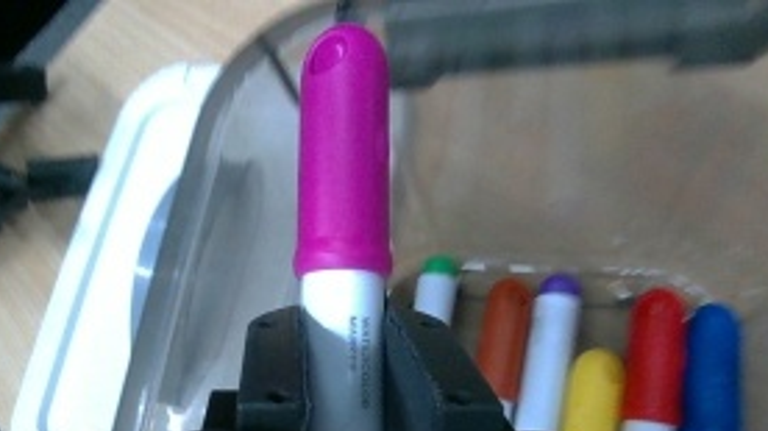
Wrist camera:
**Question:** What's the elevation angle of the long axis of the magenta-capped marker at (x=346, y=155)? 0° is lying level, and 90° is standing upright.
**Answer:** 11 deg

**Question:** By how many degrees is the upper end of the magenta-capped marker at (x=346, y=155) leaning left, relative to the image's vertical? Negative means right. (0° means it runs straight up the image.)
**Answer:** 1

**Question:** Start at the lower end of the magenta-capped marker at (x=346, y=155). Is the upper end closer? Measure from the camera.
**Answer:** No

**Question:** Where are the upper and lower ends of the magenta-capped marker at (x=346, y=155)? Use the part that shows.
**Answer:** (x=344, y=23) and (x=347, y=274)

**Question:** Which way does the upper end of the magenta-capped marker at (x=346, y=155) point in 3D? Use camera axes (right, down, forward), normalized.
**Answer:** [-0.03, -0.95, 0.31]

